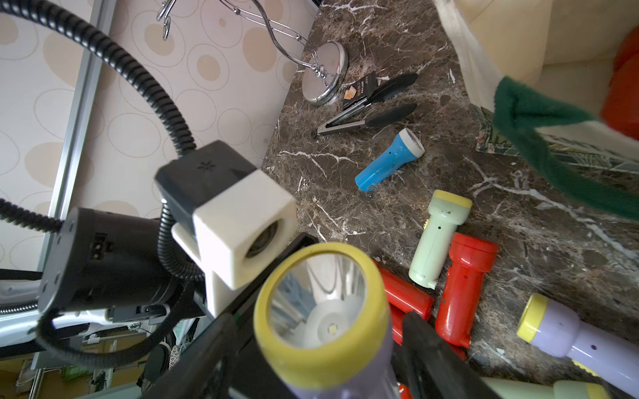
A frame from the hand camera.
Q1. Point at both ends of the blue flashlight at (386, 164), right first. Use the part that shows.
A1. (417, 137) and (359, 187)

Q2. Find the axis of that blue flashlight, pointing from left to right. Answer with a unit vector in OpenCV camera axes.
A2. (0.56, -0.51, -0.65)

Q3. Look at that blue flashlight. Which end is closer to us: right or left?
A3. Right

